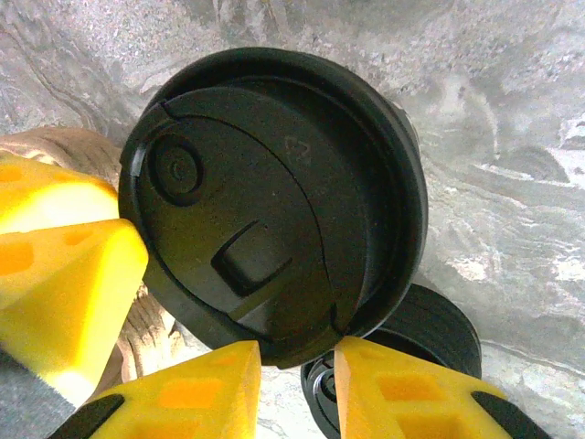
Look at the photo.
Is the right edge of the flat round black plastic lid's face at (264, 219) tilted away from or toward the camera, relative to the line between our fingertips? toward the camera
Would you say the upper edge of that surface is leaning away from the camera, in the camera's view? no
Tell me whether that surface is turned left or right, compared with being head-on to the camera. left
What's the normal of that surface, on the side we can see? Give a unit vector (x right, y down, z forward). [-0.43, 0.31, -0.85]
